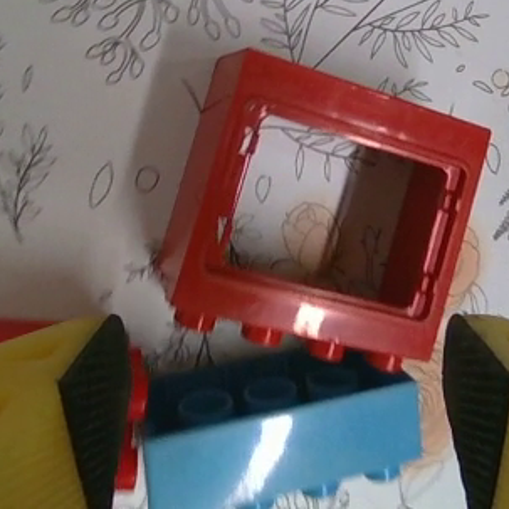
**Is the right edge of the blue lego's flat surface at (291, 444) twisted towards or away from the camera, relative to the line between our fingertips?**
Away.

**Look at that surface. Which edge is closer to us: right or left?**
Left.

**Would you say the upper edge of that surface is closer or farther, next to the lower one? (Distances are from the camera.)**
Closer.

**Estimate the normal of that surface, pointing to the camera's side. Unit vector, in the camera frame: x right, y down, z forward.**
x=0.24, y=0.22, z=-0.94

